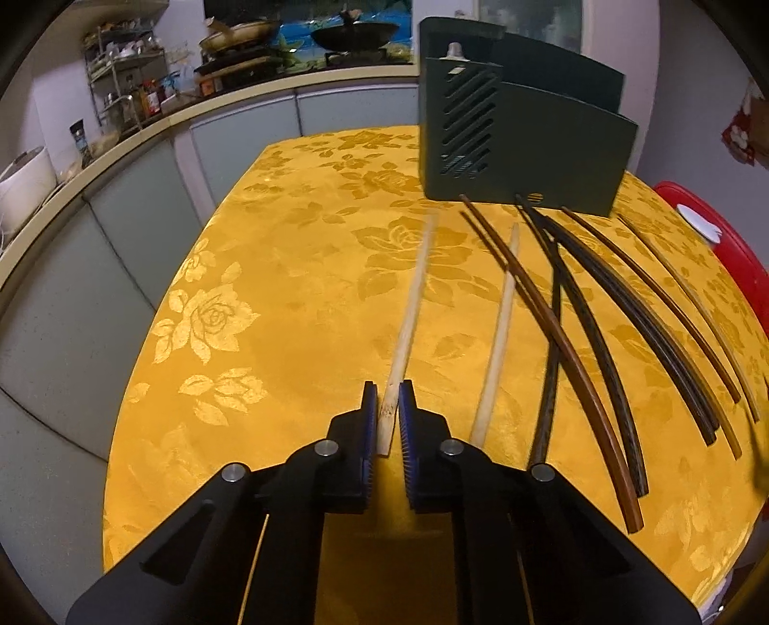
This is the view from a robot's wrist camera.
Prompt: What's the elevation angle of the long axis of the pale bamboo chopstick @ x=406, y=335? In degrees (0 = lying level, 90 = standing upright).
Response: 0°

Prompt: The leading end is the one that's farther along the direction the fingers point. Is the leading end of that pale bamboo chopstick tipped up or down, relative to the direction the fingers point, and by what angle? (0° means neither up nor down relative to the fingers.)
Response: up by 36°

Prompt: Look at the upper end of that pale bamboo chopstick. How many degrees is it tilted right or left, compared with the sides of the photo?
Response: right by 13°

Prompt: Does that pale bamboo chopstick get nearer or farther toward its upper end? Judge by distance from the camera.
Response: farther

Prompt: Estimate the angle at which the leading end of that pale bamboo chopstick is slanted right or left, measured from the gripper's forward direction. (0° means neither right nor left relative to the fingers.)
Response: right by 16°

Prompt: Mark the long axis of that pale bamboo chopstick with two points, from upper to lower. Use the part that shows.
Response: x=432, y=214 and x=377, y=454

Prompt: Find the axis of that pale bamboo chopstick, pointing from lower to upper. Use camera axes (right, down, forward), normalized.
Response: x=0.22, y=-0.74, z=0.63

